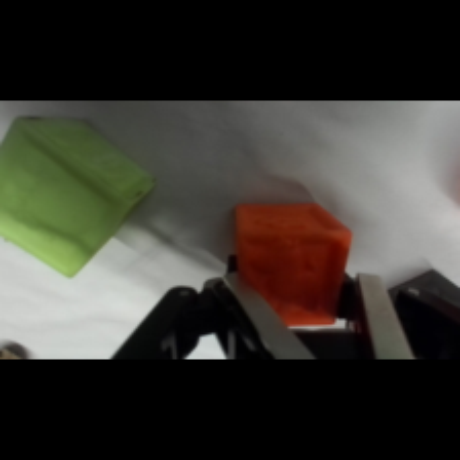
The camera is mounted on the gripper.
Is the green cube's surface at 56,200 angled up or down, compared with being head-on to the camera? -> Down
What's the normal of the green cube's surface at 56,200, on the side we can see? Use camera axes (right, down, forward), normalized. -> (0.05, 0.36, -0.93)
